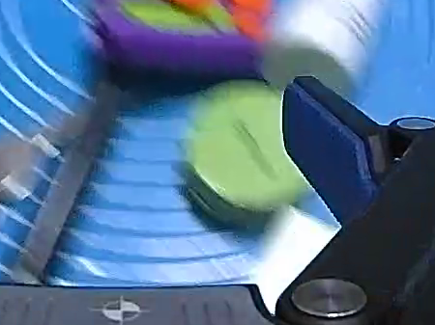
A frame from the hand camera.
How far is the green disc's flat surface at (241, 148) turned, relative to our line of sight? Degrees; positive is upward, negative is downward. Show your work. Normal (right, down, forward): x=0.06, y=-0.44, z=-0.90
Result: 27
